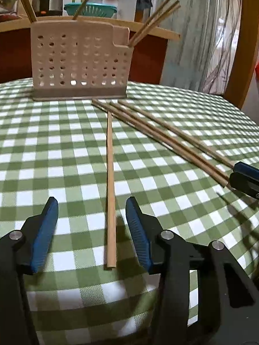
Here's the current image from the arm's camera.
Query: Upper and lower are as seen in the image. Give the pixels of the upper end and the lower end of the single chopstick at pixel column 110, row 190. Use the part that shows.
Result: column 108, row 111 and column 110, row 269
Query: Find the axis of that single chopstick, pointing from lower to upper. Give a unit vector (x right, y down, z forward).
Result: (-0.10, -0.69, 0.72)
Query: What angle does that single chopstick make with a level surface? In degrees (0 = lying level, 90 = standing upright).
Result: 1 degree
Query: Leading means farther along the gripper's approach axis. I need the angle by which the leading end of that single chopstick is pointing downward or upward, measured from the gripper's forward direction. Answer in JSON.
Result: {"direction": "up", "degrees": 24}
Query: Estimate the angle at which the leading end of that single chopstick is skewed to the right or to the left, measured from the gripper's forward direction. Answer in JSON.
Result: {"direction": "right", "degrees": 4}
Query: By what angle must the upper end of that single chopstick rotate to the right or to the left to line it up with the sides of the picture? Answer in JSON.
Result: {"turn": "right", "degrees": 1}
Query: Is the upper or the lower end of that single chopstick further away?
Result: upper
